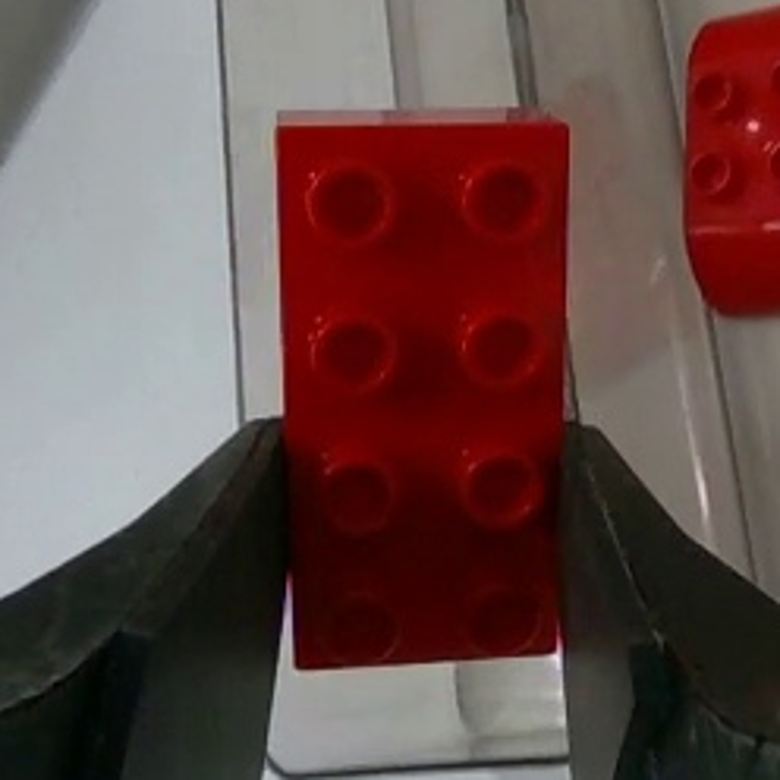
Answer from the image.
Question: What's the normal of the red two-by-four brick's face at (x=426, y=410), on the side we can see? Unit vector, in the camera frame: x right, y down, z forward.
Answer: [0.00, 0.24, -0.97]

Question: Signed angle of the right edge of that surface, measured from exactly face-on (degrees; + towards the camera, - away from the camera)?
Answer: -2

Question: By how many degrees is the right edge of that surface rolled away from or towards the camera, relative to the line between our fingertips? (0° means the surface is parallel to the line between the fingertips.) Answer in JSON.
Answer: {"direction": "away", "degrees": 4}

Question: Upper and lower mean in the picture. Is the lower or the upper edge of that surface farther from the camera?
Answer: lower

